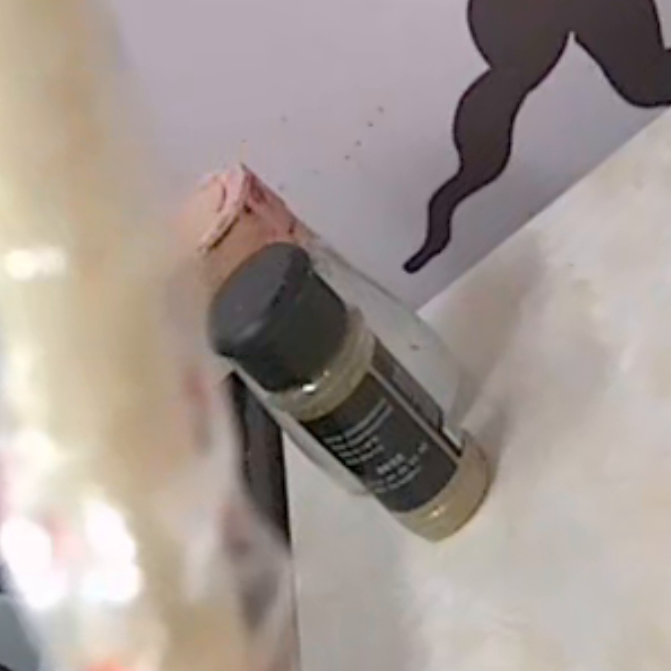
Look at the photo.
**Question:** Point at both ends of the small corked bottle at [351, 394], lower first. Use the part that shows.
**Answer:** [468, 518] and [234, 270]

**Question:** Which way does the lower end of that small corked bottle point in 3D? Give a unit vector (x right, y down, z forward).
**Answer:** x=0.64, y=0.64, z=0.43

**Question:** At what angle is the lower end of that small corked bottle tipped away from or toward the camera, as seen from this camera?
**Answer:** away by 28 degrees

